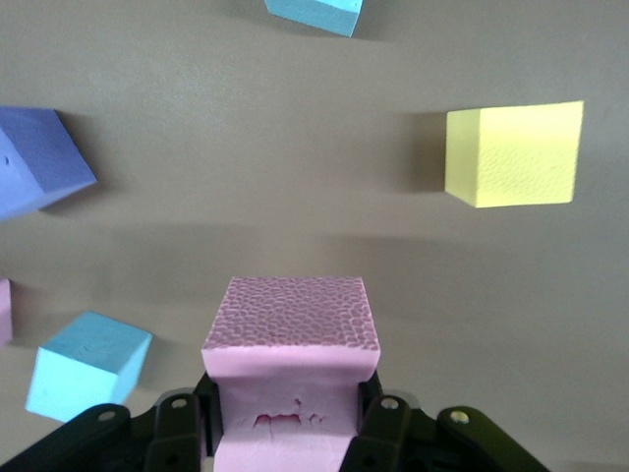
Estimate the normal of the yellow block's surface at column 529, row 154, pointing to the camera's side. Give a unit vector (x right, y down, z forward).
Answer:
[-0.02, 0.28, -0.96]
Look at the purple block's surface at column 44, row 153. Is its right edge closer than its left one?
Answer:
No.
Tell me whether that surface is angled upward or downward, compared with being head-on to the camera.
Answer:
Upward.
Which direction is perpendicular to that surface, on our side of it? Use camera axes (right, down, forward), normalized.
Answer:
[0.91, -0.39, -0.14]
